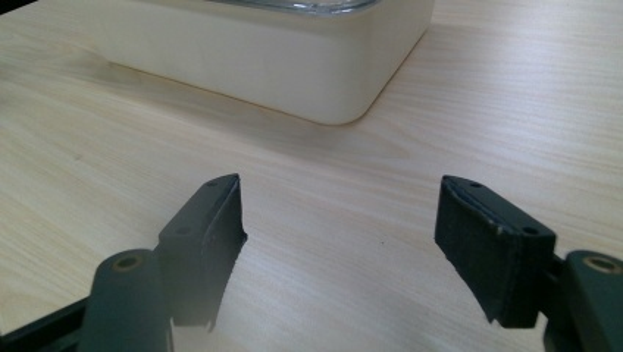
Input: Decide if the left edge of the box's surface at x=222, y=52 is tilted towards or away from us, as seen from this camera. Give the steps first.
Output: Normal (right, down, forward): x=-0.49, y=0.71, z=-0.51
Result: Away
